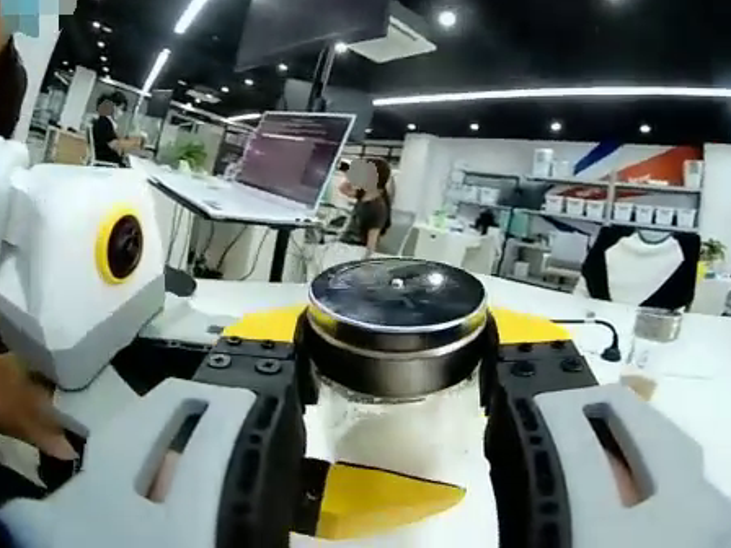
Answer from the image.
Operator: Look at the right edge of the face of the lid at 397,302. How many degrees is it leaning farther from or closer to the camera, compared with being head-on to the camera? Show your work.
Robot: Normal (right, down, forward): (0.01, -0.88, -0.47)
Result: farther from the camera by 4 degrees
